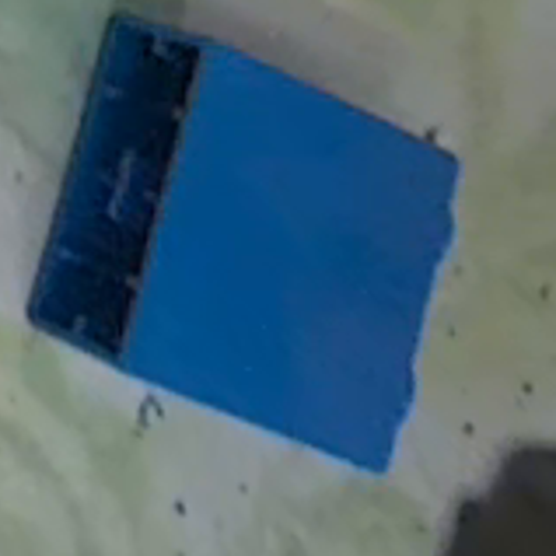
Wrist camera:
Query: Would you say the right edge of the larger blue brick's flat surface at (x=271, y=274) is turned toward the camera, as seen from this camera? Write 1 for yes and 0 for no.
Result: 0
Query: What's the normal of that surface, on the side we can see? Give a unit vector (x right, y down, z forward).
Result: (0.66, 0.21, -0.72)
